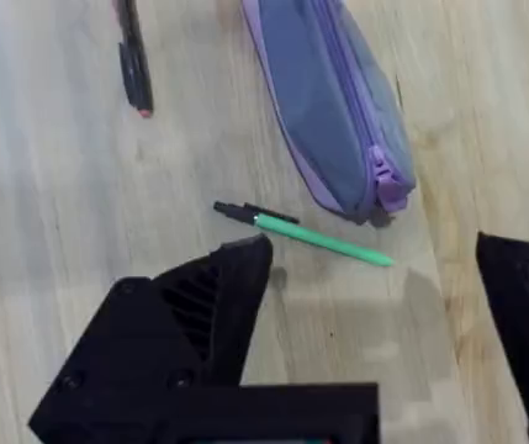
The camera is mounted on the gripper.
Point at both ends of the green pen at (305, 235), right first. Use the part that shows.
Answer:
(392, 264) and (214, 203)
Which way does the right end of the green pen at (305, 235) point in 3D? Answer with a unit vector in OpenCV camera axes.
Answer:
x=0.94, y=0.33, z=-0.04
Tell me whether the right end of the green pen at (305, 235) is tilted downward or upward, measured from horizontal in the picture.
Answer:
down
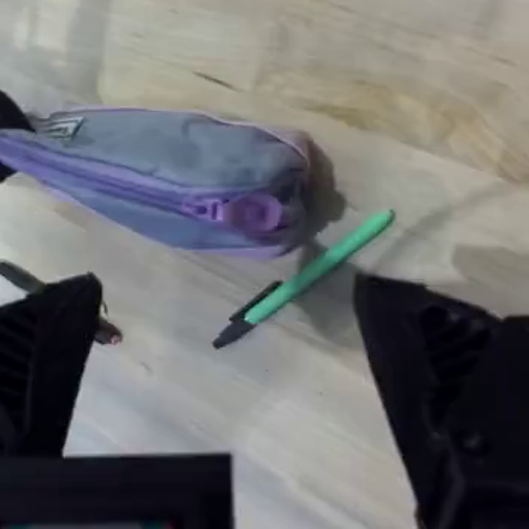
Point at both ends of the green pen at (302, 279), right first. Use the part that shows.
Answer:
(394, 213) and (212, 344)
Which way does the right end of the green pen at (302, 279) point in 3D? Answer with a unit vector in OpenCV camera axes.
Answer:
x=0.74, y=-0.57, z=-0.37
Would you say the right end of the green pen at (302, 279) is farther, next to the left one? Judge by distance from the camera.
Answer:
nope
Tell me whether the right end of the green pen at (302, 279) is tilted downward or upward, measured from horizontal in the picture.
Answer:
up
